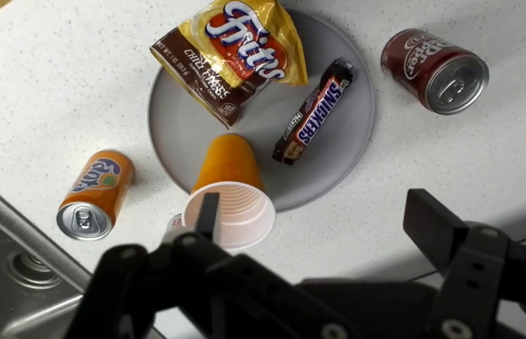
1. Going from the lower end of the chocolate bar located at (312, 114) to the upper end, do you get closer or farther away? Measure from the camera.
Closer.
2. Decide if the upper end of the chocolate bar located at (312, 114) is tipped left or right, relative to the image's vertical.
Right.
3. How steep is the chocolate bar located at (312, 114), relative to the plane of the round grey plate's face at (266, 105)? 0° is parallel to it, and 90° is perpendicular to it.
1 degree.
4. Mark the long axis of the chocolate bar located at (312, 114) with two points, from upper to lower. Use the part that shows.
(348, 62) and (280, 163)
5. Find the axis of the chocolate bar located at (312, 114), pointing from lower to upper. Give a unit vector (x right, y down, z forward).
x=0.49, y=-0.75, z=-0.45
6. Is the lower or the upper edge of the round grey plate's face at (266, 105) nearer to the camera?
Upper.
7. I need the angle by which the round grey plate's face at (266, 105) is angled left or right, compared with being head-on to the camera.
Right by 7 degrees.
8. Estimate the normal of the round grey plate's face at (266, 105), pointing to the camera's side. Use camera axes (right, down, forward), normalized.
x=0.10, y=0.55, z=-0.83
